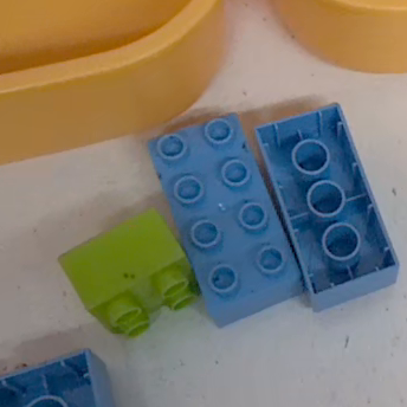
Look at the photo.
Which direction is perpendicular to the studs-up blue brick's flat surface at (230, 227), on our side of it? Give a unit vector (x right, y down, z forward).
(-0.14, -0.39, -0.91)
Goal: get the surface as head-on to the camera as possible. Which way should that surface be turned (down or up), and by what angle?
turn it down by 21°
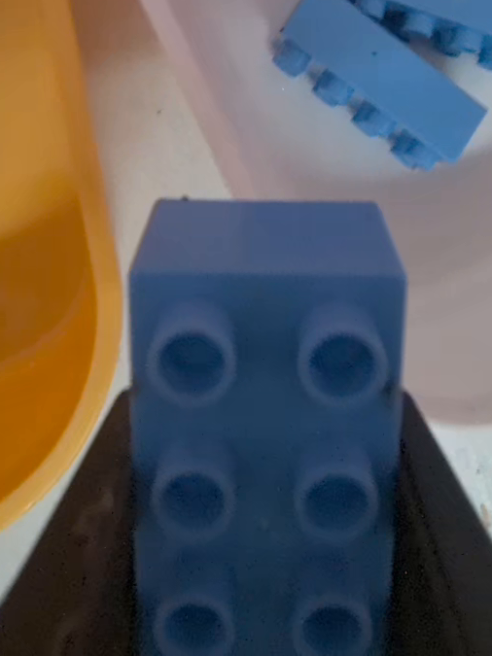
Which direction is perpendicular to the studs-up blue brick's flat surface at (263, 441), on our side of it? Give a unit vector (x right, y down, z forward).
(-0.02, 0.48, -0.88)
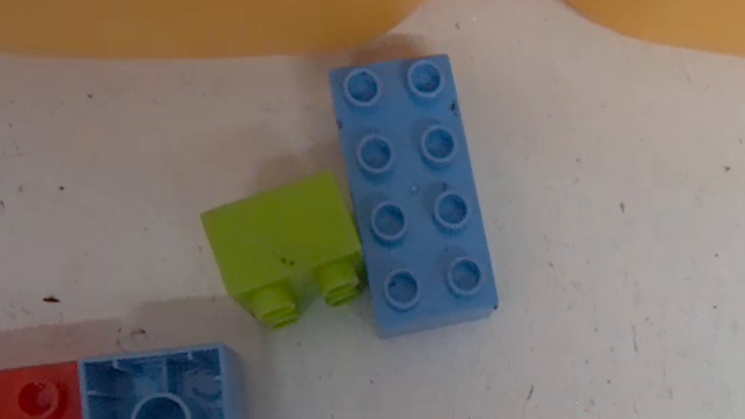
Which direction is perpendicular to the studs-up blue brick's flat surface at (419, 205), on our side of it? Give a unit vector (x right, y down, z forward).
(-0.02, -0.28, -0.96)
